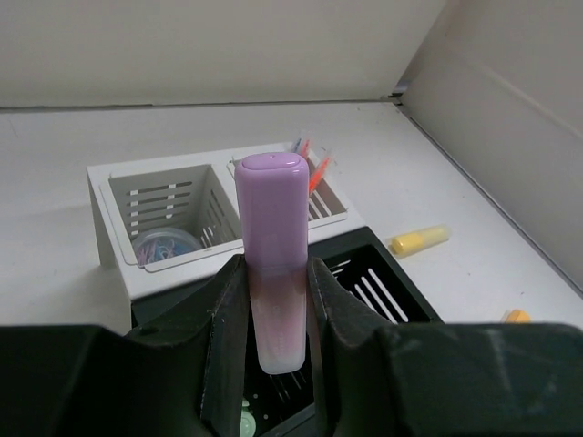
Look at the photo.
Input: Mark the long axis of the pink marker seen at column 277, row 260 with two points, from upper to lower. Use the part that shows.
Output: column 269, row 153 and column 285, row 373
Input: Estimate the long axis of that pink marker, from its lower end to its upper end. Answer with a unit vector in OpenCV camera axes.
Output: (-0.03, -0.82, -0.58)
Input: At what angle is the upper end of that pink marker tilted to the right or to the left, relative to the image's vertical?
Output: 4° to the left
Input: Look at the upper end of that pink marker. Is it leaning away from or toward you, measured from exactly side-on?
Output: toward me
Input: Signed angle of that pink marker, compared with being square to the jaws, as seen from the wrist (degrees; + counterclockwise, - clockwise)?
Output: 1
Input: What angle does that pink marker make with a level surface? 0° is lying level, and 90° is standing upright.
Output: 66°
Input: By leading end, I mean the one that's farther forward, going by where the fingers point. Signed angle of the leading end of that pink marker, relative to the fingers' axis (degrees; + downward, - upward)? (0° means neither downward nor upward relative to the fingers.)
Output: -75
